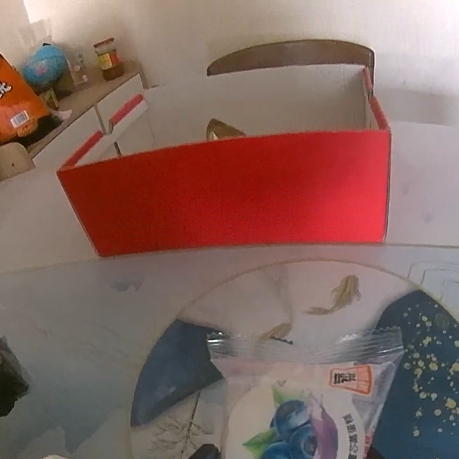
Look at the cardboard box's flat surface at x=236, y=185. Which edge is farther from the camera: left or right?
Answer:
the left edge
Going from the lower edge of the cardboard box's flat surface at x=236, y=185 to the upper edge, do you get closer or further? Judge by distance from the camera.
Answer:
closer
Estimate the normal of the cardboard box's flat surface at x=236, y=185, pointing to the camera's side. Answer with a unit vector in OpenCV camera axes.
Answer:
x=-0.17, y=0.64, z=-0.75
